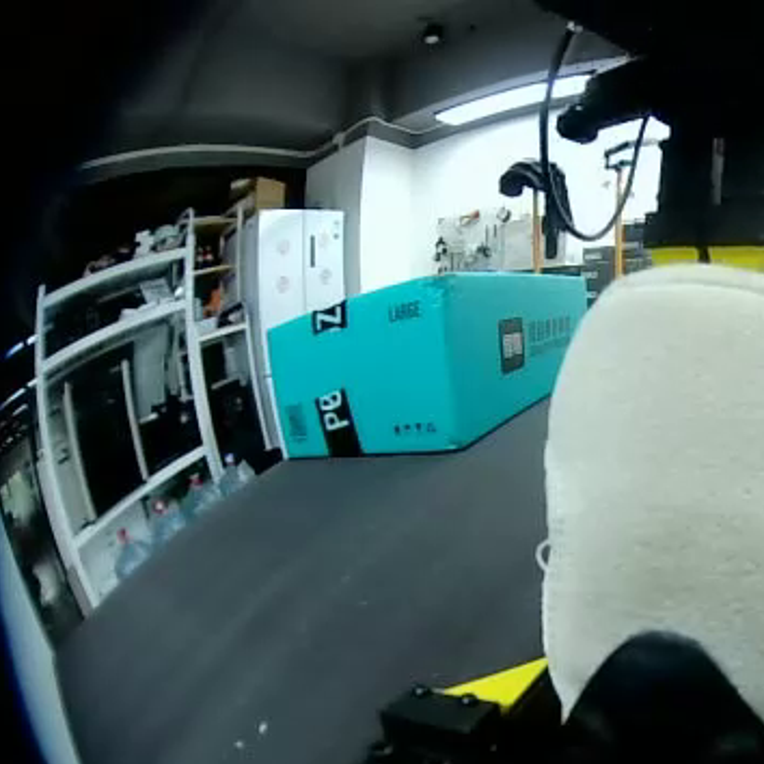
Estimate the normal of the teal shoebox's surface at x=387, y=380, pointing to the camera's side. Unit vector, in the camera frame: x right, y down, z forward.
x=-0.64, y=0.23, z=-0.74
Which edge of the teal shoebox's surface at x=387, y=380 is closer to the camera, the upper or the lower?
upper
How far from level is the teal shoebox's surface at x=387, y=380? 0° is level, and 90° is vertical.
89 degrees
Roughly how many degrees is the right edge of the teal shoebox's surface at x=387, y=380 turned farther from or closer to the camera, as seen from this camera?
40 degrees closer
